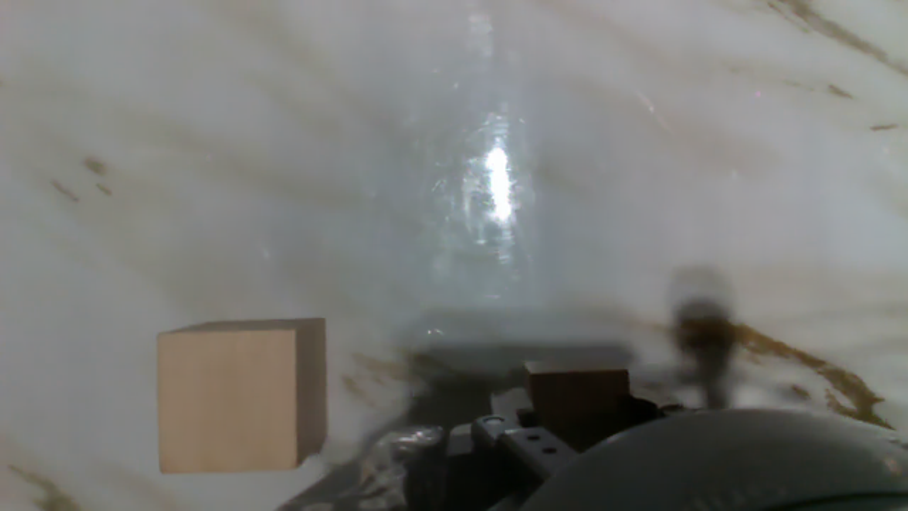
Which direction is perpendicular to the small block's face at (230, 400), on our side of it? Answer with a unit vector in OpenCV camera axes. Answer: (-0.04, -0.04, -1.00)
